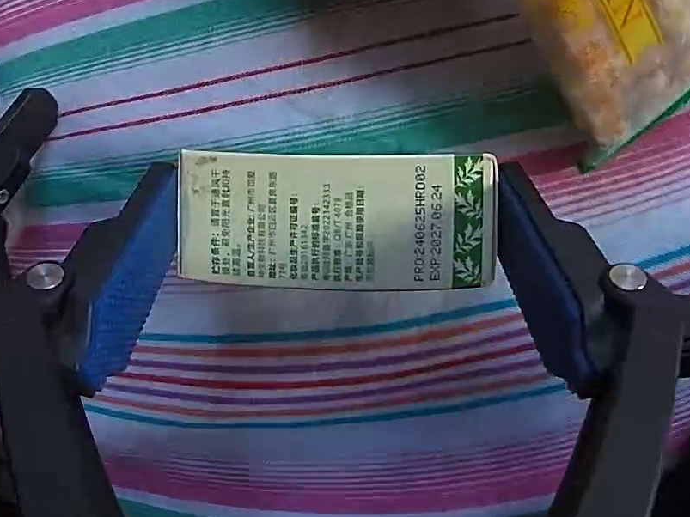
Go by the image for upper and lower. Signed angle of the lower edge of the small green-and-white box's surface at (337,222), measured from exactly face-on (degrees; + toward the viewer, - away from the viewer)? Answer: -4
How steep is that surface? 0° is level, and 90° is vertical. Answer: 7 degrees
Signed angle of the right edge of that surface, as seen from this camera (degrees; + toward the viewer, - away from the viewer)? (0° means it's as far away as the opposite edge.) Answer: 5
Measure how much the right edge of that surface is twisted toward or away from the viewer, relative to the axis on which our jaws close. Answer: 6 degrees toward
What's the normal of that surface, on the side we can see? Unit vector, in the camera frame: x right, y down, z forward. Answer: [-0.08, 0.13, -0.99]
